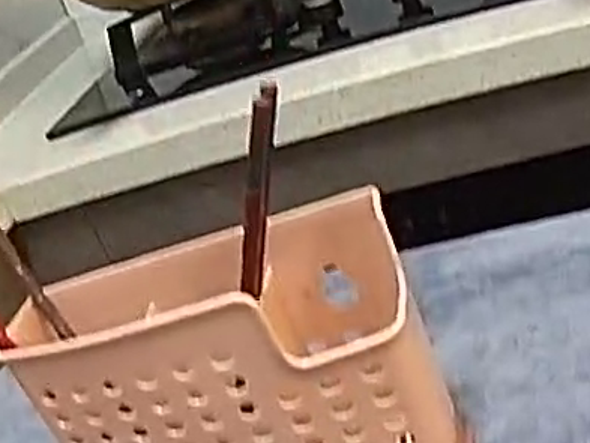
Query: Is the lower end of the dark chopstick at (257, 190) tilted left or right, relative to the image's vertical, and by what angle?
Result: 4 degrees left
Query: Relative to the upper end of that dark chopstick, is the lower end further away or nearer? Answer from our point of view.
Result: further away
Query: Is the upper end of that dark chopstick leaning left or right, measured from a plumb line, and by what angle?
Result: 25 degrees right
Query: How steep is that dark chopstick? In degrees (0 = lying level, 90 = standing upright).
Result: 65 degrees
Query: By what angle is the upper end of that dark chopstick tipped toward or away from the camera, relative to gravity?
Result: 6 degrees toward the camera
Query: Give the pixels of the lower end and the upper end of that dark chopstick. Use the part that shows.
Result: (251, 297) and (265, 82)
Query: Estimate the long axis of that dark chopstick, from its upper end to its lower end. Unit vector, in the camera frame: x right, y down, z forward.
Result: (-0.07, 0.89, 0.44)
